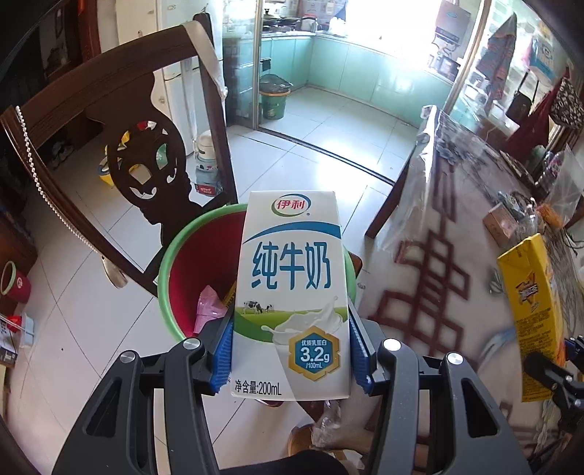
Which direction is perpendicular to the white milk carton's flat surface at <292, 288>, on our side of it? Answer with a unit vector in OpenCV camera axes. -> x=-0.02, y=-0.49, z=-0.87
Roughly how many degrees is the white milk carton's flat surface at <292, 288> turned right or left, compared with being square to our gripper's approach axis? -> 3° left
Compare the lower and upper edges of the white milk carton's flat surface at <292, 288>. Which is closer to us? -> Lower
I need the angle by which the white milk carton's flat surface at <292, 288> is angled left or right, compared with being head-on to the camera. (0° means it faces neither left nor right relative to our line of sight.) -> 1° left
